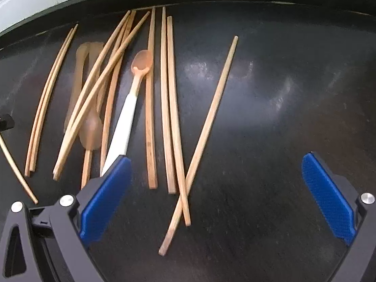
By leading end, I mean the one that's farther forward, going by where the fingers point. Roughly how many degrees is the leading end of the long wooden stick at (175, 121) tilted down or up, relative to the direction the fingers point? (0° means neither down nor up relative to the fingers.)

up by 48 degrees

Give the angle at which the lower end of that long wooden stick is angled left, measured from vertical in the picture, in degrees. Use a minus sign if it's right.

-5

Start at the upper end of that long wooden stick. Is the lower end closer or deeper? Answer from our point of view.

closer

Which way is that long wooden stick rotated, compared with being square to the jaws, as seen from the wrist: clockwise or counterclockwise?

counterclockwise

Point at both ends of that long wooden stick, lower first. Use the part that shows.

(187, 226) and (169, 15)

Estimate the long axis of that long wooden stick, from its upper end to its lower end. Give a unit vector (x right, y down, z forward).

(0.11, 0.95, -0.28)

